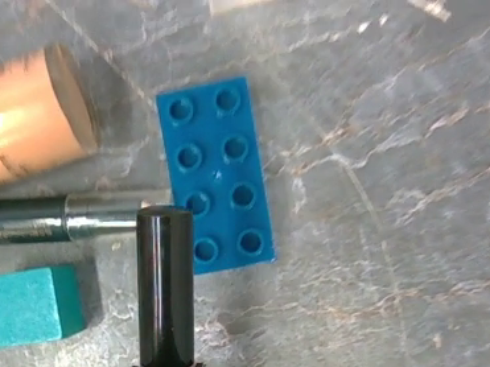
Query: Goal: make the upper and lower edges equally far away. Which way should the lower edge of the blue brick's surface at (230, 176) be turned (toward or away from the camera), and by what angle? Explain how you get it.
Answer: Normal (right, down, forward): [0.01, -0.13, -0.99]
Result: Turn it away from the camera by 8 degrees
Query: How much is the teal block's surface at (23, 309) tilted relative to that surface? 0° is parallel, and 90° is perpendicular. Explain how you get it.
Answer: Normal (right, down, forward): [0.00, -0.12, -0.99]
Other normal: [0.01, -0.13, -0.99]
Result: 1 degree
